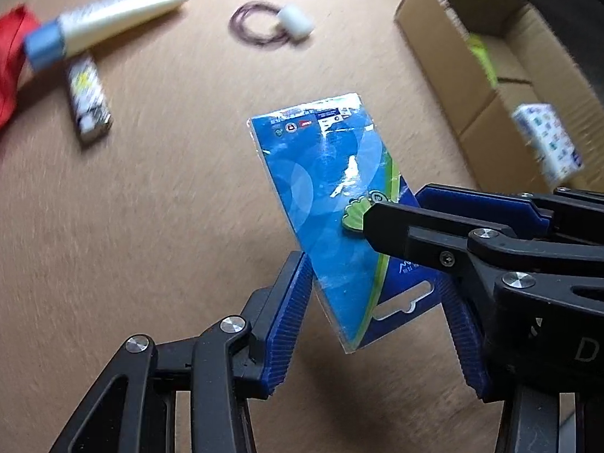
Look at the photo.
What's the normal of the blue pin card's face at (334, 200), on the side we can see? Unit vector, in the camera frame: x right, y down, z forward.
x=0.06, y=-0.27, z=-0.96
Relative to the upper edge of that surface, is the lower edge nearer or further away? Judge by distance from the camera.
Nearer
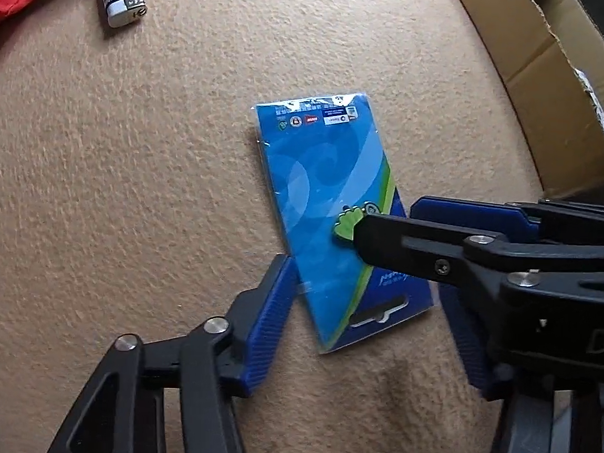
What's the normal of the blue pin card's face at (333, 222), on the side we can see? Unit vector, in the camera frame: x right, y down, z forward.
x=0.17, y=-0.16, z=-0.97
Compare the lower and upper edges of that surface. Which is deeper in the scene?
Upper
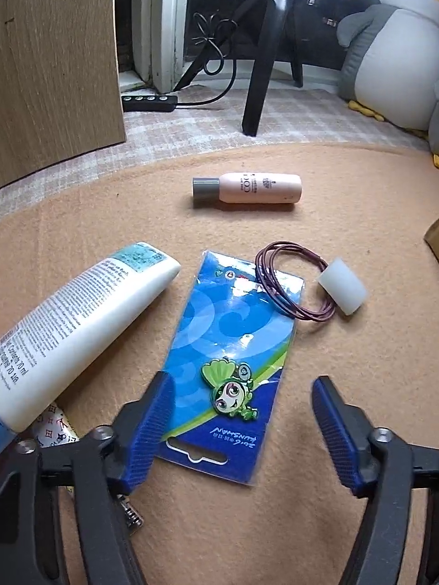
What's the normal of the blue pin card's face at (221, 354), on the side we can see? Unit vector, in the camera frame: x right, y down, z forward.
x=0.06, y=-0.47, z=-0.88
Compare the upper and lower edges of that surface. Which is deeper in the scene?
Upper
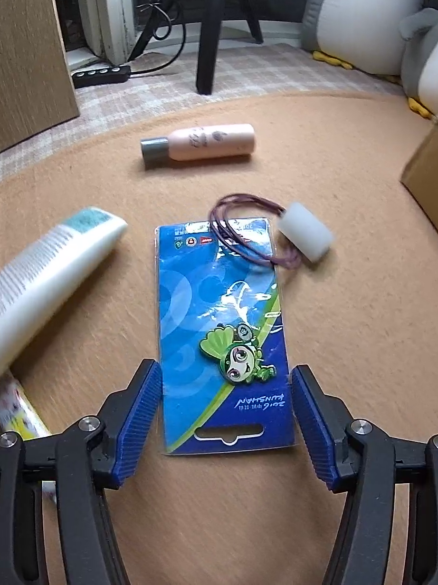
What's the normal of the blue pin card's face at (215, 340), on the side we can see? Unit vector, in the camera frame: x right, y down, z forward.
x=-0.02, y=-0.32, z=-0.95
